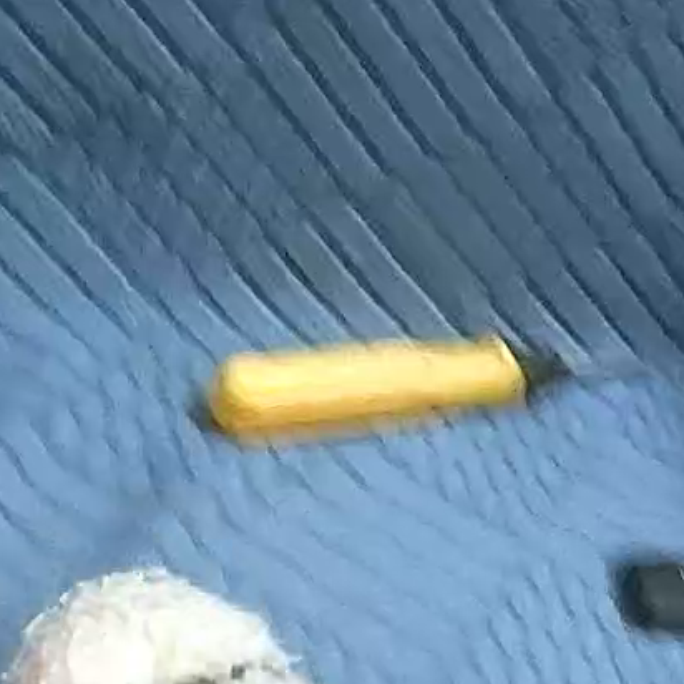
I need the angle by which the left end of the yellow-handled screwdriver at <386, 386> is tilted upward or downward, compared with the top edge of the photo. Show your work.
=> Ends: left <205, 405>; right <567, 368>
Result: Downward by 6°
